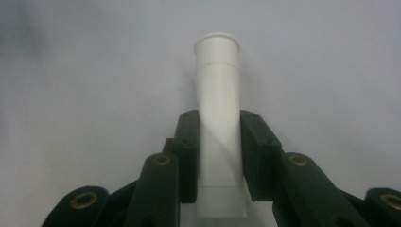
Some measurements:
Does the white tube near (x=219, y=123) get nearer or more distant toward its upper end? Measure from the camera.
more distant
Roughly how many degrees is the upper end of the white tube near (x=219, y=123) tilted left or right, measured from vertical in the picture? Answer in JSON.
{"direction": "left", "degrees": 2}
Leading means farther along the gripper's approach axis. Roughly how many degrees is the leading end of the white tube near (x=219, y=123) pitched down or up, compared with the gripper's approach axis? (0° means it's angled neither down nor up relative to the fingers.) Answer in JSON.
{"direction": "up", "degrees": 58}
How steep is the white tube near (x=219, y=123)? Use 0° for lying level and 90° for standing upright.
11°
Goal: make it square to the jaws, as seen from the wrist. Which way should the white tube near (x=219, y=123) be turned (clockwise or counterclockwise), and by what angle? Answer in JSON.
{"turn": "clockwise", "degrees": 1}
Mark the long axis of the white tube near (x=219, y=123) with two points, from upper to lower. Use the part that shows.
(x=216, y=33) and (x=222, y=217)
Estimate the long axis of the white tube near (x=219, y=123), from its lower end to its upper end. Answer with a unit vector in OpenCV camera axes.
x=-0.01, y=-0.97, z=0.25
